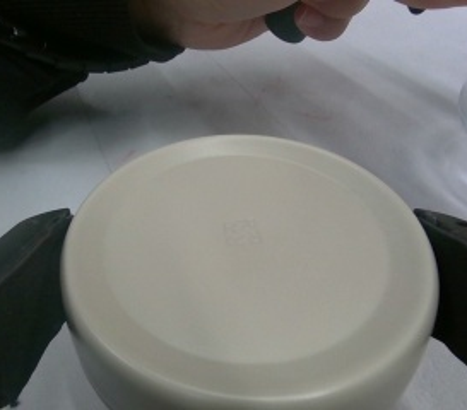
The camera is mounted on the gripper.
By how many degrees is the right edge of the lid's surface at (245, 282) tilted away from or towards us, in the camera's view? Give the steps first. Normal (right, down, forward): [0.03, -0.69, -0.73]
Result: 4° away from us
